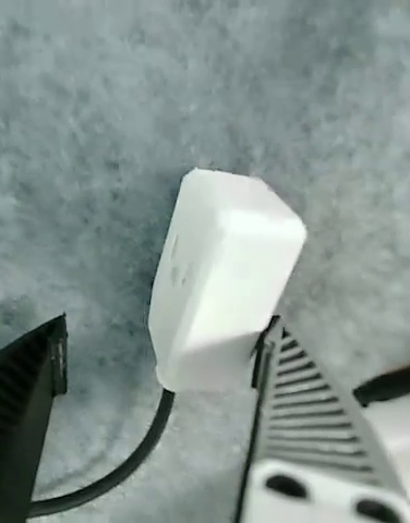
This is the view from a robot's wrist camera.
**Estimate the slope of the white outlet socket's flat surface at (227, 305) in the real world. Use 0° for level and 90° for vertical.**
2 degrees.

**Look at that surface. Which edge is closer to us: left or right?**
Left.

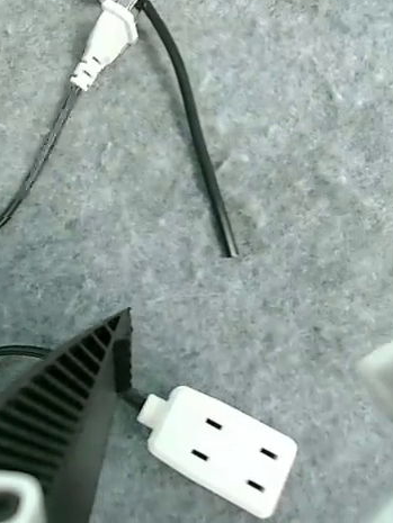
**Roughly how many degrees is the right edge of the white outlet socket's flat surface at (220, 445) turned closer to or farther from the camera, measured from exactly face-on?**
Farther by 5 degrees.

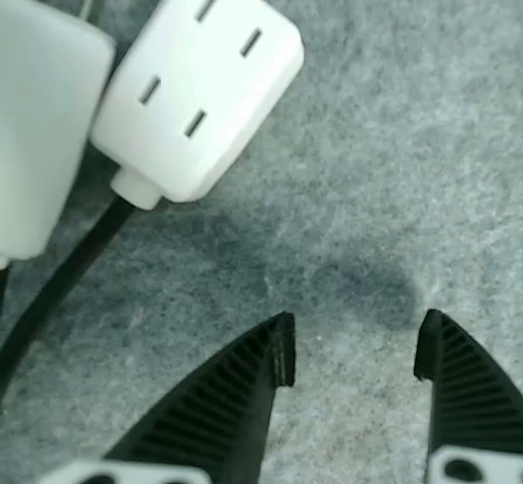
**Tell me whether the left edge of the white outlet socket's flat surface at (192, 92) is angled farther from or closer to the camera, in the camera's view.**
Farther.

